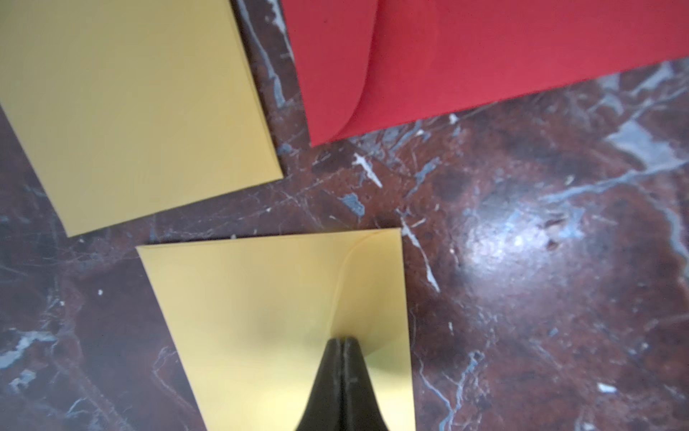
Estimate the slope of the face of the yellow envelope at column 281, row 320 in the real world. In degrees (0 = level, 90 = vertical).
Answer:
1 degree
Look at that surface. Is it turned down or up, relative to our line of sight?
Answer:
Down
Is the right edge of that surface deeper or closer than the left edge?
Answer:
Closer
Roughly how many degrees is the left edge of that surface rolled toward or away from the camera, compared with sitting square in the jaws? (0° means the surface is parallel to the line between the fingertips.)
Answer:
12 degrees away
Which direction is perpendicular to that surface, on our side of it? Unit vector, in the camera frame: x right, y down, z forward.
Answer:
(-0.19, 0.29, -0.94)
